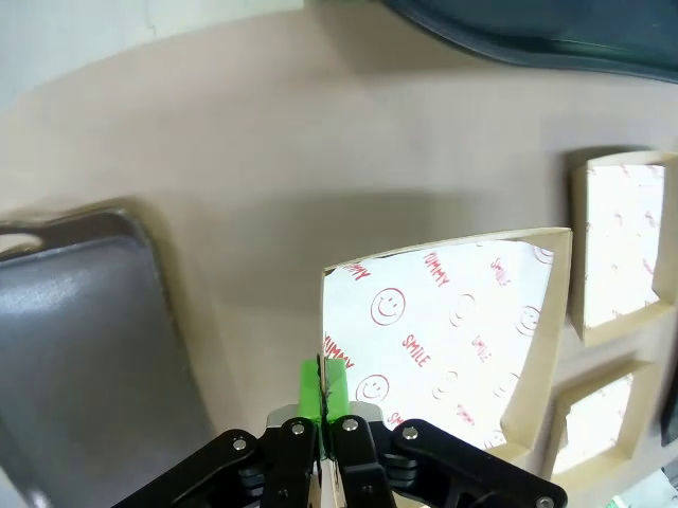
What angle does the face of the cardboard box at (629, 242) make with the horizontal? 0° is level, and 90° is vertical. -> 1°
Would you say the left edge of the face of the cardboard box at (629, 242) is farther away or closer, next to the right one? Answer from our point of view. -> closer
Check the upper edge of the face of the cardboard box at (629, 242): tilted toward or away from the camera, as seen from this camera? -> toward the camera
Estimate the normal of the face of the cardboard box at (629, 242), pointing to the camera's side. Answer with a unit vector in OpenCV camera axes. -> (0.10, 0.22, -0.97)
